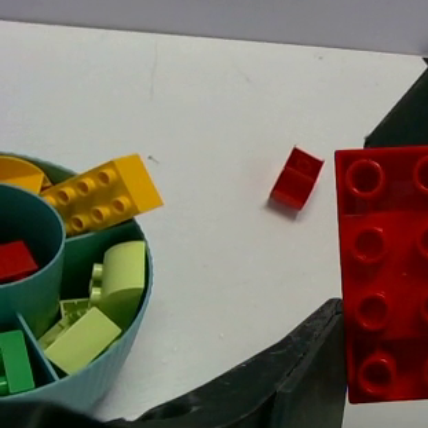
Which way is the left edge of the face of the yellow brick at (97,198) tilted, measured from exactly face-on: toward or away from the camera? away
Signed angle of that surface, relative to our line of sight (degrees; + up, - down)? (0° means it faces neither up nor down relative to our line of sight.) -6
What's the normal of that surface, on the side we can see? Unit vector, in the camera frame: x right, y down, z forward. (-0.51, 0.09, -0.86)
